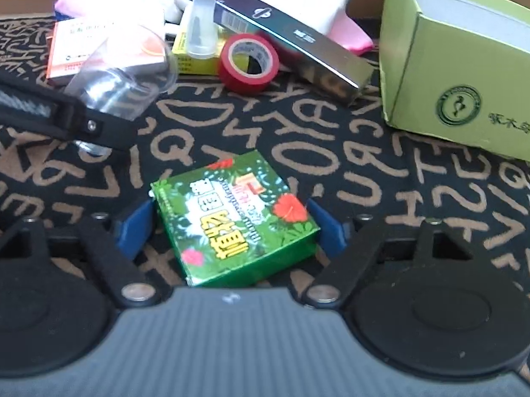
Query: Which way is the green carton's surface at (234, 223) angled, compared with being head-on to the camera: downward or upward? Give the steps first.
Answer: Normal (right, down, forward): x=0.08, y=-0.59, z=-0.81
Result: Upward.
